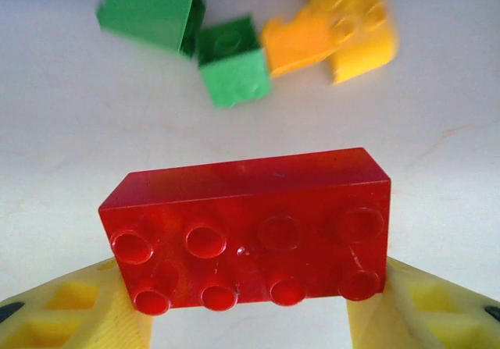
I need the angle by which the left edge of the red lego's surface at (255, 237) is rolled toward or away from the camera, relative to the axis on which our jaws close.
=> 0 degrees
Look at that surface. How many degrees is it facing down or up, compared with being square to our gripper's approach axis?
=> up by 7 degrees
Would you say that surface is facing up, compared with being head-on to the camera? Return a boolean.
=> false
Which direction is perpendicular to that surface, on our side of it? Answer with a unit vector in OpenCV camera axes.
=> x=0.00, y=0.37, z=-0.93
